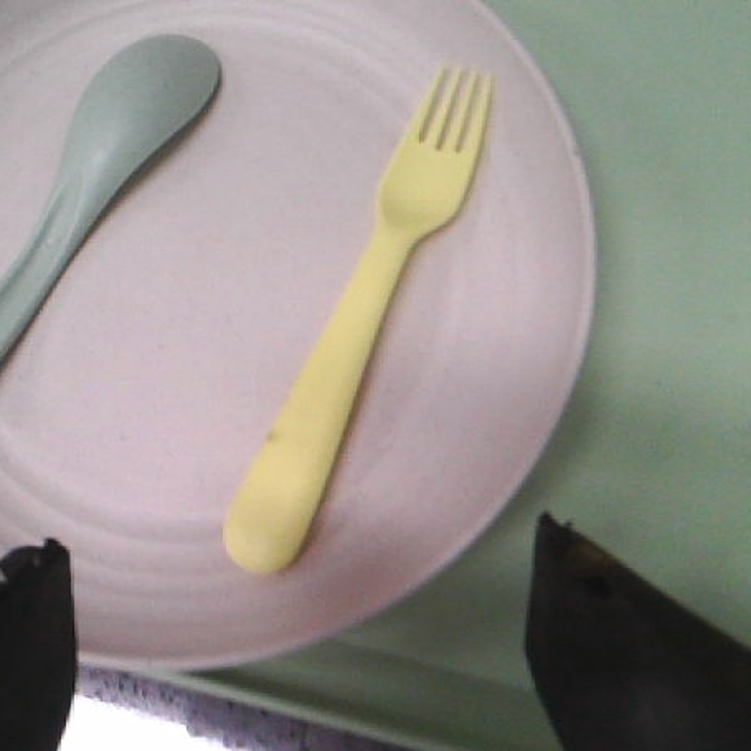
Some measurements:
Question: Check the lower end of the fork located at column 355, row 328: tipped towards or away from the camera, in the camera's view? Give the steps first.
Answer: Ends: lower column 245, row 569; upper column 472, row 69
Axis, upper to lower (right, down, forward): (-0.38, 0.88, -0.30)
Result: Towards the camera

